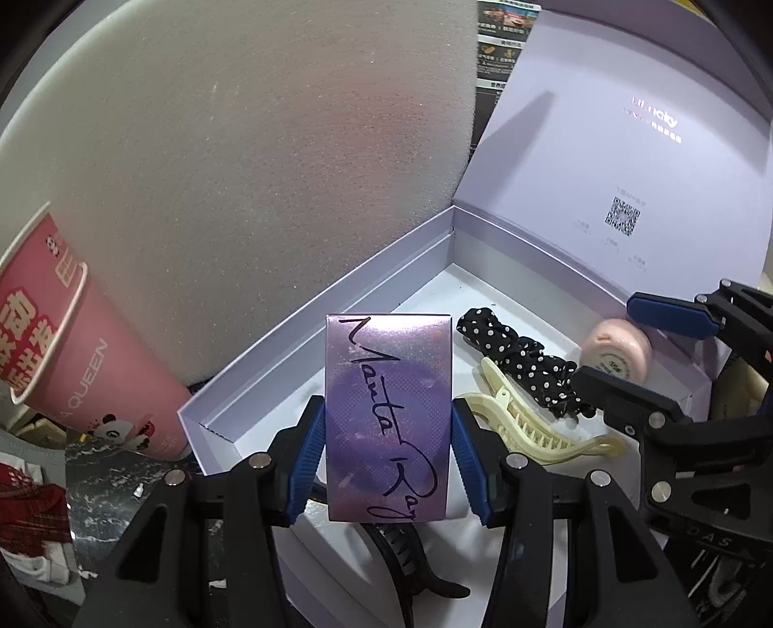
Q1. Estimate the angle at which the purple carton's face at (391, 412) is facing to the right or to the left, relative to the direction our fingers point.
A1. 0°

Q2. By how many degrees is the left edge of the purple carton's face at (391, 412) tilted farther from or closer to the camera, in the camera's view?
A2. closer by 2°

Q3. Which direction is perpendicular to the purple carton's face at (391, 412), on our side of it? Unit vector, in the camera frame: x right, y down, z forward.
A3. x=0.02, y=-0.21, z=-0.98

